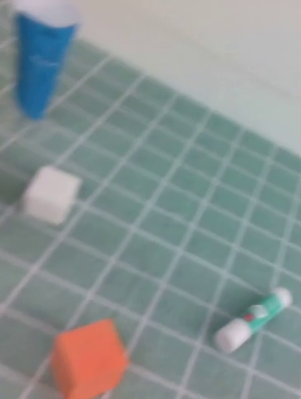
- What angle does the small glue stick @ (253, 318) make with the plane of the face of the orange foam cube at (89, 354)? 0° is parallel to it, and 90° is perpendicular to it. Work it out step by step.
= Ends: left (218, 347); right (288, 291)
Axis, right to left (right, down, forward): [-0.74, 0.32, -0.59]
Other normal: [0.29, -0.65, -0.70]
Result: 1 degree
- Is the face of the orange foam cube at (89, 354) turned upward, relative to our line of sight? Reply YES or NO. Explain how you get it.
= Normal (right, down, forward): [0.29, -0.65, -0.70]
Result: YES
